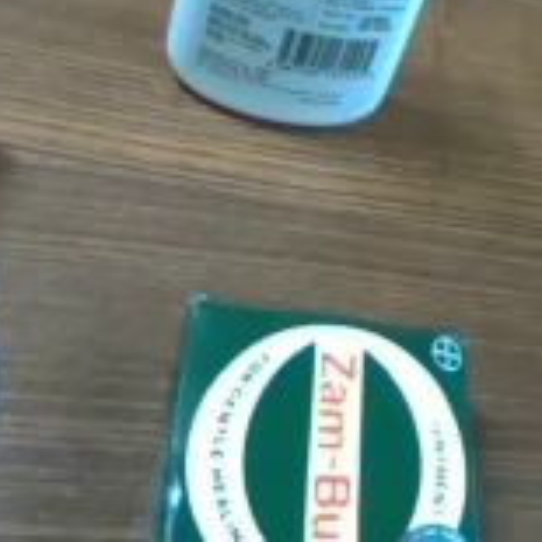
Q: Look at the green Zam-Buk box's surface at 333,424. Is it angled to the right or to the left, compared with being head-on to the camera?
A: right
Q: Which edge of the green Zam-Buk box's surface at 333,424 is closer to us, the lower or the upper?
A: lower
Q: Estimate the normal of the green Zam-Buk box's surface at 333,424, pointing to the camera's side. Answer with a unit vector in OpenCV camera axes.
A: x=0.18, y=-0.52, z=-0.84
